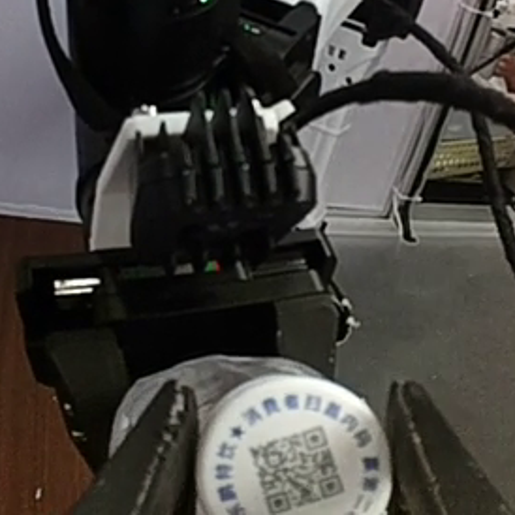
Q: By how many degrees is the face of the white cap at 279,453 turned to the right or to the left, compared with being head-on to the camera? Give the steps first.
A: Normal (right, down, forward): (0.17, -0.10, -0.98)
Result: 12 deg to the right
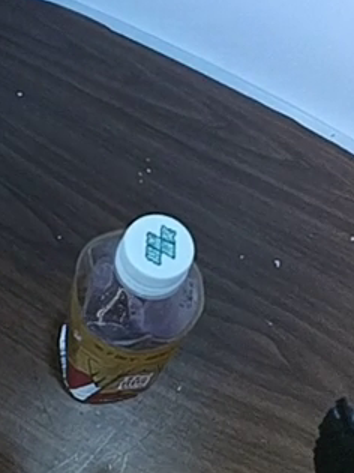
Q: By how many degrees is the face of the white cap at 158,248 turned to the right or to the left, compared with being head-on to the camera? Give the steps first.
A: Normal (right, down, forward): (0.25, -0.45, -0.86)
Result: 14 deg to the right
